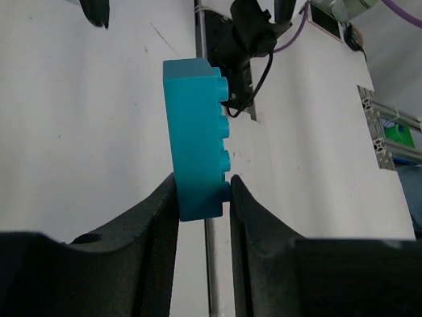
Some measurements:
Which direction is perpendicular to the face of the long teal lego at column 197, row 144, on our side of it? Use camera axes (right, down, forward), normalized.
x=0.12, y=0.48, z=-0.87
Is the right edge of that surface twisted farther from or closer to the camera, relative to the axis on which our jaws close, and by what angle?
9 degrees farther
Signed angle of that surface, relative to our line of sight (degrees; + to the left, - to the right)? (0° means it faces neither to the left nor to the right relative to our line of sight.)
-5
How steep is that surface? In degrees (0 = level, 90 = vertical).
53 degrees
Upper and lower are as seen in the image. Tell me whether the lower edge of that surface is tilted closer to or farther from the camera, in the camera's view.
Farther
